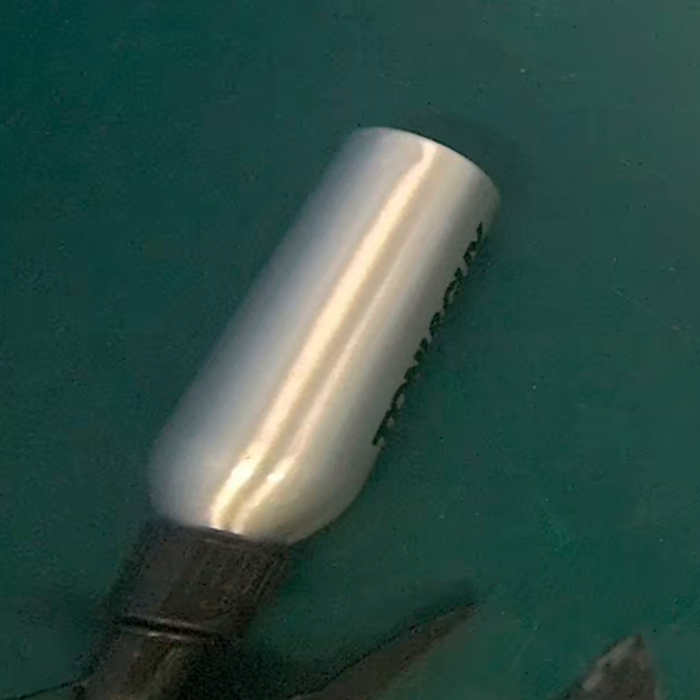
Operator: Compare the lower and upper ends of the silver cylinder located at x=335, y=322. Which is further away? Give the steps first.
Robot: Ends: upper x=423, y=138; lower x=233, y=536
Axis, lower to upper (right, down, forward): x=0.33, y=-0.92, z=0.19
Result: Upper.
